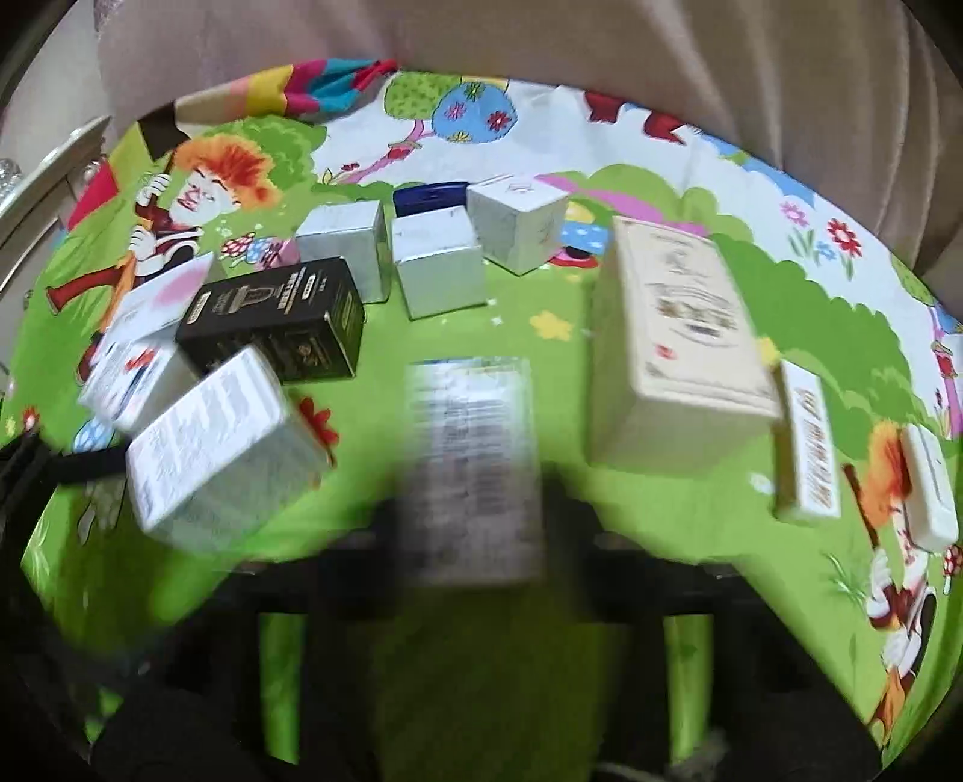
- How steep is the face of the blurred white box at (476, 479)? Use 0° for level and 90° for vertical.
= 2°
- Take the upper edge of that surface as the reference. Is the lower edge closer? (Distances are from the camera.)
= yep
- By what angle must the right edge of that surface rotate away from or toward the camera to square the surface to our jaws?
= 0°
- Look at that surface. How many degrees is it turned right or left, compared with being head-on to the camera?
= 1° left
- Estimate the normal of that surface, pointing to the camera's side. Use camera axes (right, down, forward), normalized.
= (-0.01, -0.53, -0.85)
